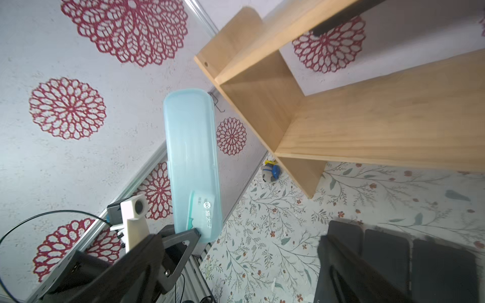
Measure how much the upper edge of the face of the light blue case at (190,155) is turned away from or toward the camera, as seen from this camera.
Toward the camera by 7°
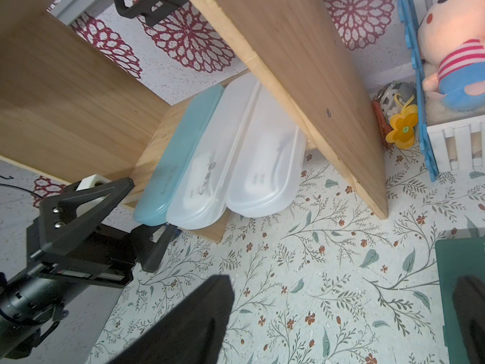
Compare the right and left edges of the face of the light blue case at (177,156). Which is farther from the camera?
The left edge
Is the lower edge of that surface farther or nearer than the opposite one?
Nearer
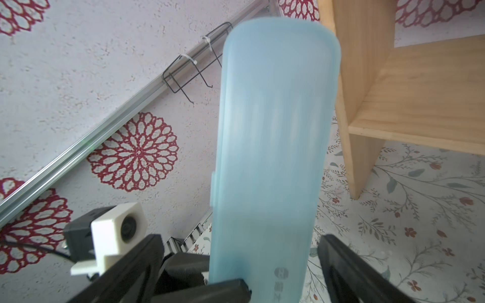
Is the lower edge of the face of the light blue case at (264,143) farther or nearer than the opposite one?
Farther
